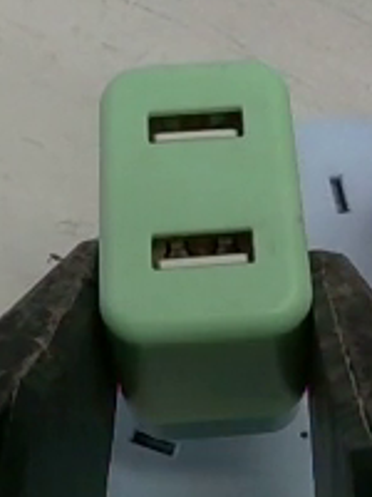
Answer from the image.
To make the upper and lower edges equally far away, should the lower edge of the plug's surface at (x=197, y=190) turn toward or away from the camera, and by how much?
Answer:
Turn it away from the camera by 27°.
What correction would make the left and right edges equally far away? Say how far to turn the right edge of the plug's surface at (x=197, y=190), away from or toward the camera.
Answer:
Turn it away from the camera by 3°.
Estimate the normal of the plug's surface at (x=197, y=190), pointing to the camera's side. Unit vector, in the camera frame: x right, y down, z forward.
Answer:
(-0.06, -0.41, -0.91)
